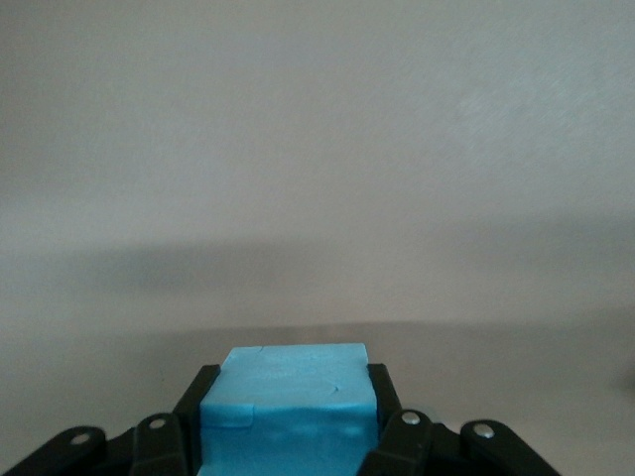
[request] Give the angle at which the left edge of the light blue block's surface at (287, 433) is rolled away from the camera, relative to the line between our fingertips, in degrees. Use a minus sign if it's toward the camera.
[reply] 3
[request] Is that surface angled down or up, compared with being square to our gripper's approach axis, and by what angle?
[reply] Up by 7 deg.
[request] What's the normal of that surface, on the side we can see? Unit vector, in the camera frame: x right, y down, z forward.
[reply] (-0.05, 0.00, -1.00)
